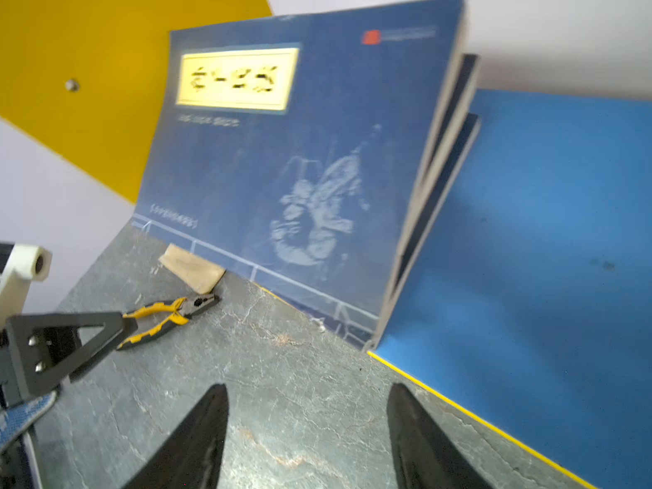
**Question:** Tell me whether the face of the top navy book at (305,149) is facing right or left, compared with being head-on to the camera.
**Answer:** left

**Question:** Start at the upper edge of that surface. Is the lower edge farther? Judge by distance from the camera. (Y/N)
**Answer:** N

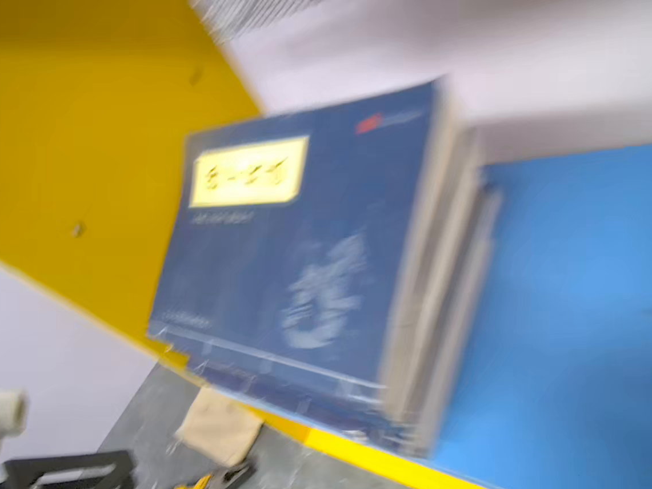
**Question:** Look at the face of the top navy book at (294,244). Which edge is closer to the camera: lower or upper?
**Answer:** lower

